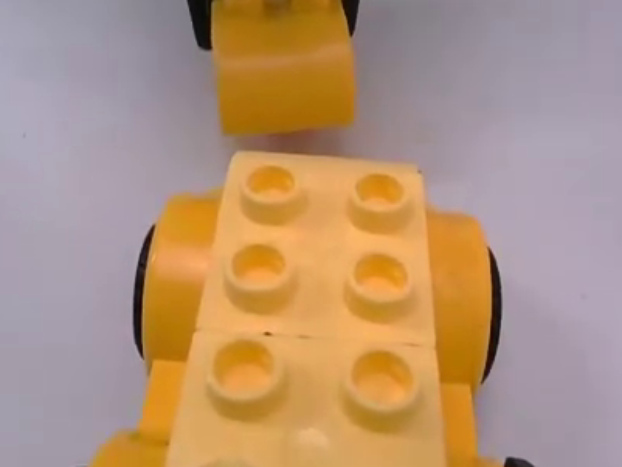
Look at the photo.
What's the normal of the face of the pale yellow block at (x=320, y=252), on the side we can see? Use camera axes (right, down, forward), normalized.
x=0.10, y=-0.61, z=-0.78
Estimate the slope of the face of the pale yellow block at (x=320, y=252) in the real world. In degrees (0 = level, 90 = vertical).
6°.
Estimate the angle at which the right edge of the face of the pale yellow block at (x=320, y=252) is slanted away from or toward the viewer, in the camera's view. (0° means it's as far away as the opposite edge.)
Away from the viewer by 8°.
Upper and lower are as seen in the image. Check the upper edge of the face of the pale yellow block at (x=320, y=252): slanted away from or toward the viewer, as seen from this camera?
Away from the viewer.
